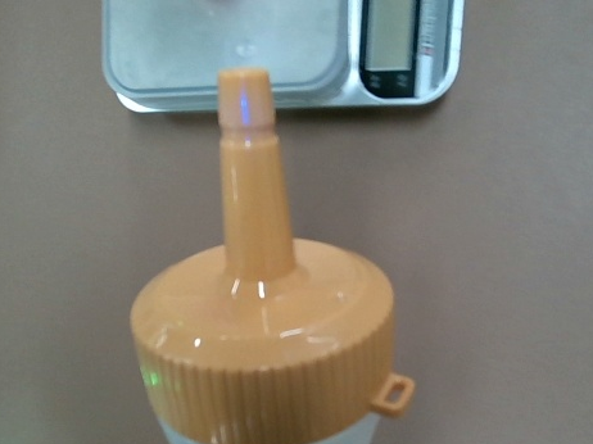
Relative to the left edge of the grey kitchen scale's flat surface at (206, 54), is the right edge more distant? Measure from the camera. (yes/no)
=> no
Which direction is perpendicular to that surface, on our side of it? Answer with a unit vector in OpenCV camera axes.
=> [-0.32, -0.02, -0.95]
